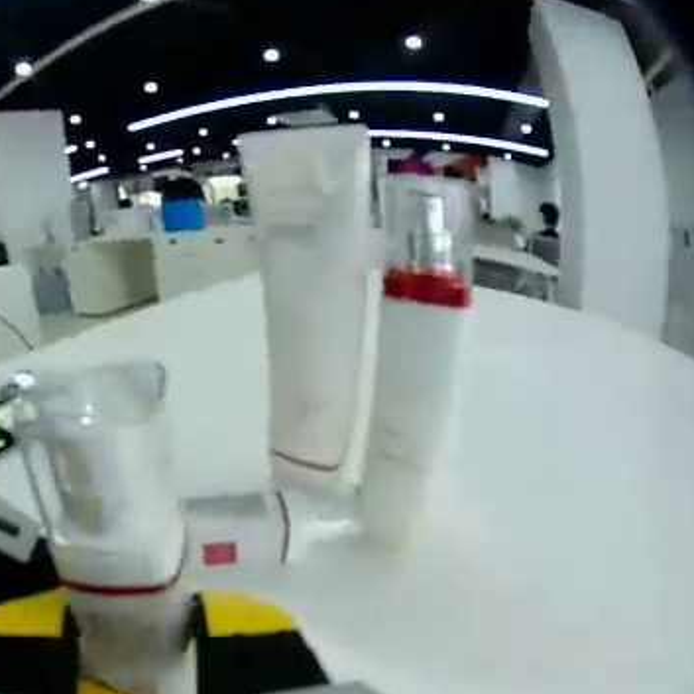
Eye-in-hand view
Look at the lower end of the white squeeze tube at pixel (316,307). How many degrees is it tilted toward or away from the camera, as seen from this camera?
Away from the camera by 12°

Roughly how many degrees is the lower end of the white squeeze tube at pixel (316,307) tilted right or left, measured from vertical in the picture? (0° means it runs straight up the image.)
0°

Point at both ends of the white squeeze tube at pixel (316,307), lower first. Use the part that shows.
(303,491) and (303,125)

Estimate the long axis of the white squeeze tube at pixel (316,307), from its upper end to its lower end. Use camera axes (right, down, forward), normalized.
x=-0.07, y=0.96, z=0.26

